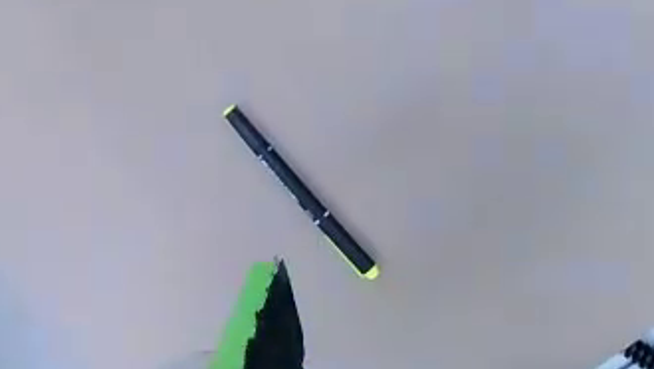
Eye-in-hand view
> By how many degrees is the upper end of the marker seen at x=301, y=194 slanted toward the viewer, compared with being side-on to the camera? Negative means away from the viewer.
3
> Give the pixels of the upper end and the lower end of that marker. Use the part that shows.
x=228, y=108 and x=376, y=277
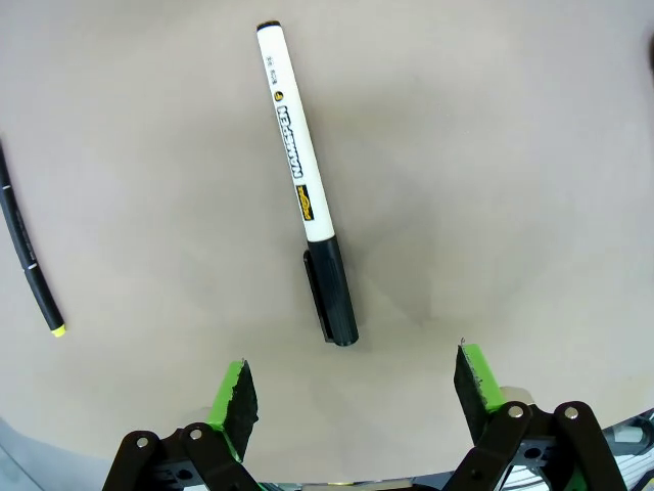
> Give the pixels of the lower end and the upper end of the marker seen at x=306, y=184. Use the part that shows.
x=343, y=346 and x=269, y=21
